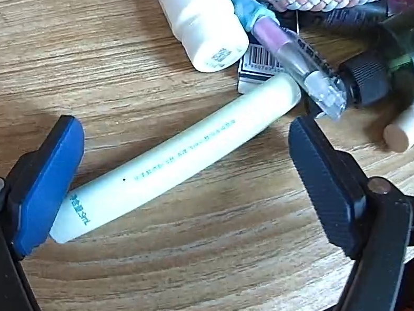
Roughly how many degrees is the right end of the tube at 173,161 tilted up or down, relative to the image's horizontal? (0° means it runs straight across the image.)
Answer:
31° up
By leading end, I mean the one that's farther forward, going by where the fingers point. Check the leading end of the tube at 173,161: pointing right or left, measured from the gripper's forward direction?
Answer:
Right
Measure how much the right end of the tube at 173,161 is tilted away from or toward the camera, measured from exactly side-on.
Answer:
8° away
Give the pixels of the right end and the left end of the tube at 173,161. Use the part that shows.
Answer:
293,79 and 47,230
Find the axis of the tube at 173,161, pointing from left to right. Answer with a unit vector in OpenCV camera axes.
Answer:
x=0.81, y=-0.54, z=0.21
